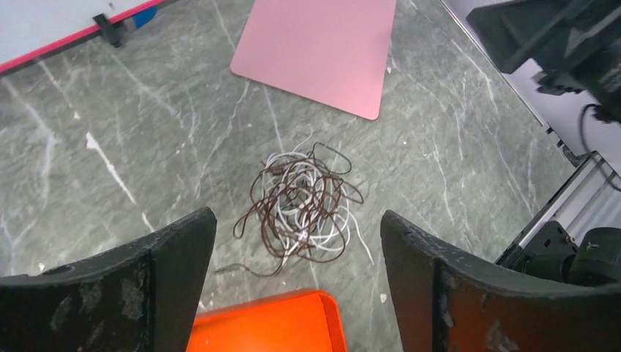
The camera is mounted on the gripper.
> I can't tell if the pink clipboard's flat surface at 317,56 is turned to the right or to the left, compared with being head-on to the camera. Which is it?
Right
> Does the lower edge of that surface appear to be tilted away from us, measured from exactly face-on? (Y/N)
N
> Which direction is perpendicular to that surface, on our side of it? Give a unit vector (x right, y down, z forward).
[0.25, -0.30, -0.92]
